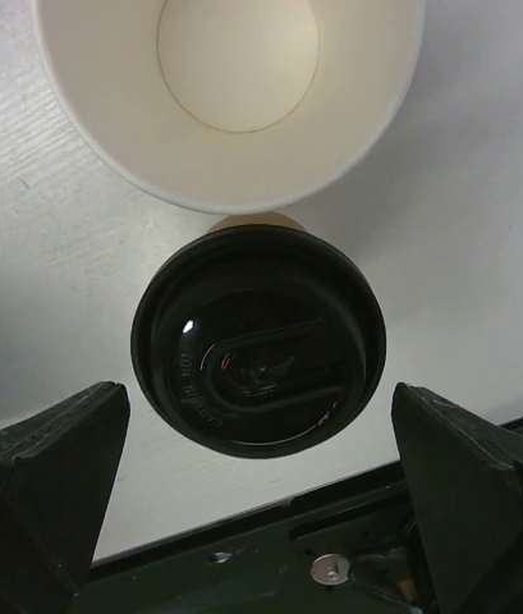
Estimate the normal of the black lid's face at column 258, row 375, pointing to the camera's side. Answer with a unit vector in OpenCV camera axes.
(0.03, 0.39, -0.92)
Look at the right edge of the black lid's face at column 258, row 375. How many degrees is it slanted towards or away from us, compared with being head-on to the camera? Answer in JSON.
{"direction": "away", "degrees": 2}
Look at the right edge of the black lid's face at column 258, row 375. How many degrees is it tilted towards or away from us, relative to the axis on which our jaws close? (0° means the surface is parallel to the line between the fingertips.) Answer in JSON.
{"direction": "away", "degrees": 2}
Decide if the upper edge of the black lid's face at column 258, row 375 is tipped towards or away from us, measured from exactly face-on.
towards
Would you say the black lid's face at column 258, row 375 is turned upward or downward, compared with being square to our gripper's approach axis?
up
